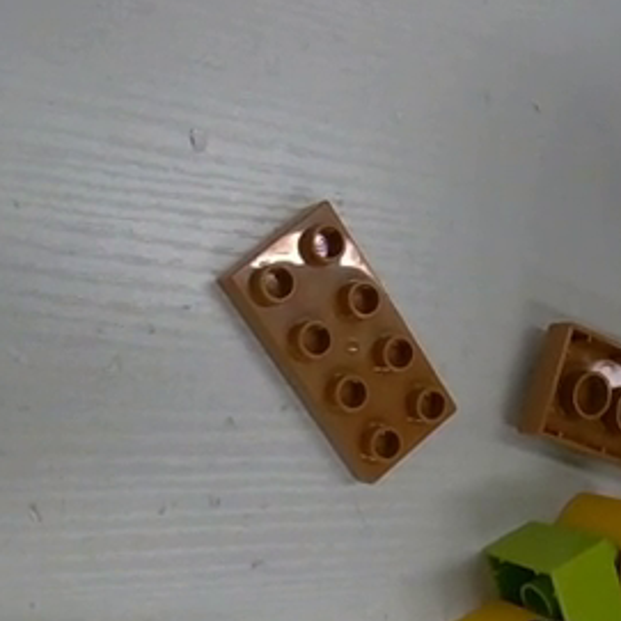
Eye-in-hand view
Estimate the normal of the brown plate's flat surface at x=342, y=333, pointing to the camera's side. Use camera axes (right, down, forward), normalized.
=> (0.37, -0.05, -0.93)
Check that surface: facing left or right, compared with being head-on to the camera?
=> right
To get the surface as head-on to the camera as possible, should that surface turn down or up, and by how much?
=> turn it 1 degree down
